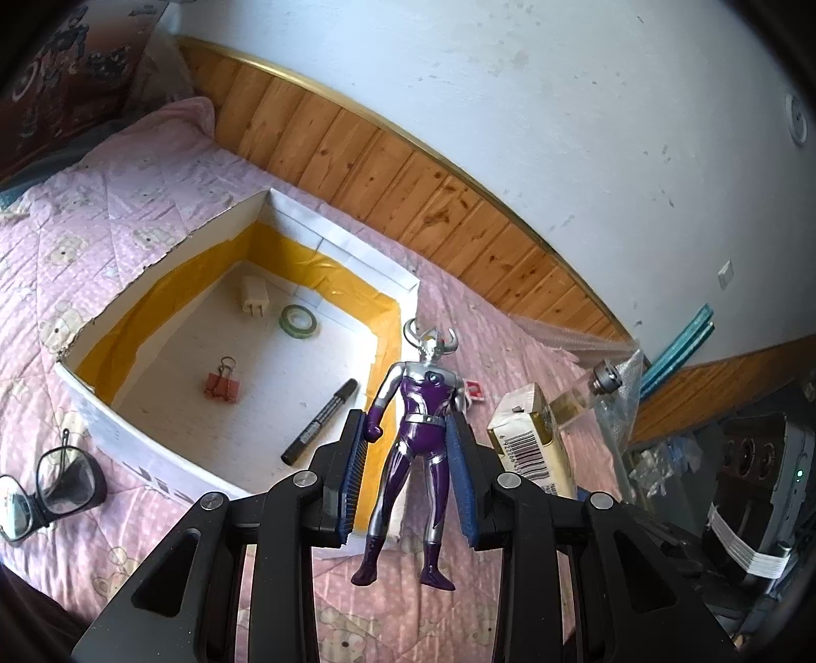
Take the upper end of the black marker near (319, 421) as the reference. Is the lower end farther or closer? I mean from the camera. Closer
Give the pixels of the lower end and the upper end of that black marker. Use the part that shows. (284, 463) and (355, 379)
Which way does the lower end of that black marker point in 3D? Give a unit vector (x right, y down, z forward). (-0.34, 0.42, -0.84)
